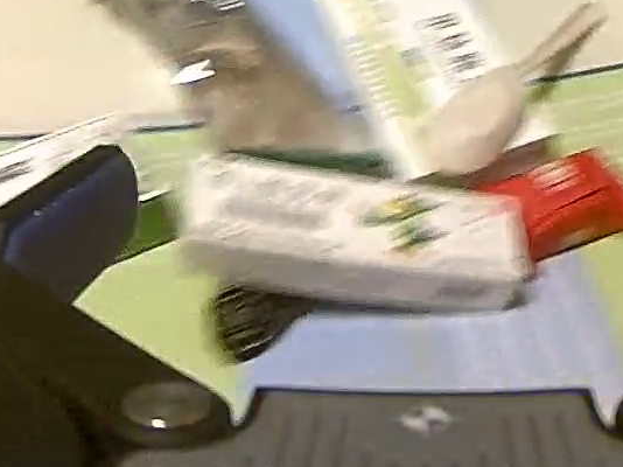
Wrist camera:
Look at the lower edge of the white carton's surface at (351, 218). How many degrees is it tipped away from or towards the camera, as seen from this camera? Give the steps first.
Normal (right, down, forward): [0.19, -0.53, -0.83]
Result: towards the camera by 34 degrees

